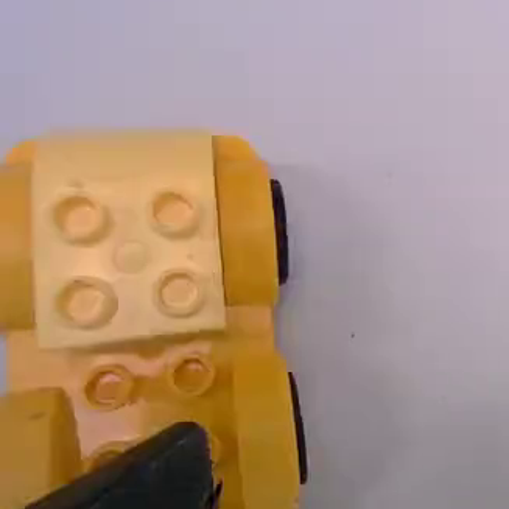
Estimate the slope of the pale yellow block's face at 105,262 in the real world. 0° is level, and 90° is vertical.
2°
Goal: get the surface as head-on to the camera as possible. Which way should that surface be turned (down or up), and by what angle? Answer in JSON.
{"turn": "down", "degrees": 10}
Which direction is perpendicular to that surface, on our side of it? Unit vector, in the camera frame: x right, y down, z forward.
x=0.05, y=-0.18, z=-0.98
